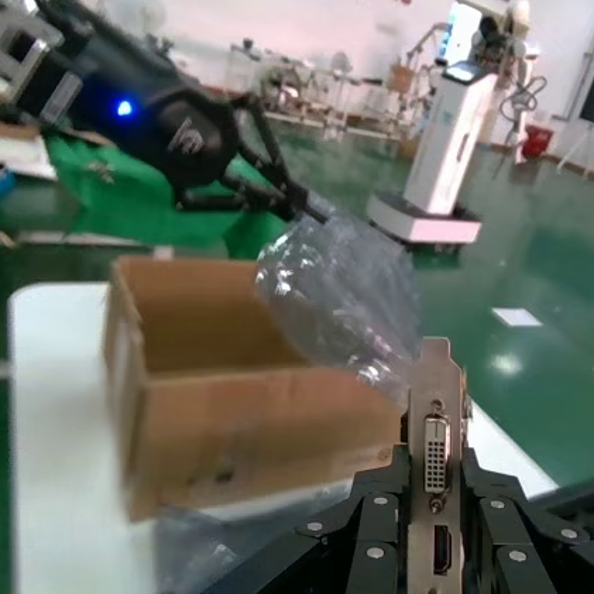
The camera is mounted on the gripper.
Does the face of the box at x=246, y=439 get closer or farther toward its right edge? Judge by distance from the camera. Farther
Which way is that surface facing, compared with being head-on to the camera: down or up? Down
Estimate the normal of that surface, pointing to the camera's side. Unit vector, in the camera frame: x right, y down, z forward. x=0.34, y=0.49, z=-0.80
